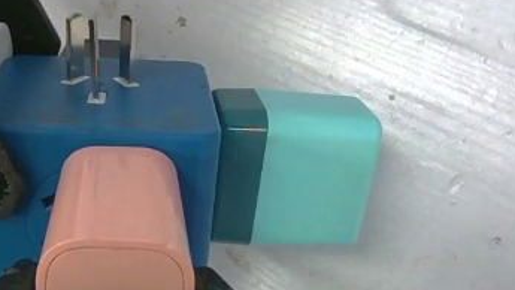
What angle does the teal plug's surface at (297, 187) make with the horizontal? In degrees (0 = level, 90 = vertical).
38°
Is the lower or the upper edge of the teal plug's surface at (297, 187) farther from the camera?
lower
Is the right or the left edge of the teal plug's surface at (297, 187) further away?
right
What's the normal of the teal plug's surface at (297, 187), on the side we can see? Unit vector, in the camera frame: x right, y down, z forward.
(0.22, 0.38, -0.90)
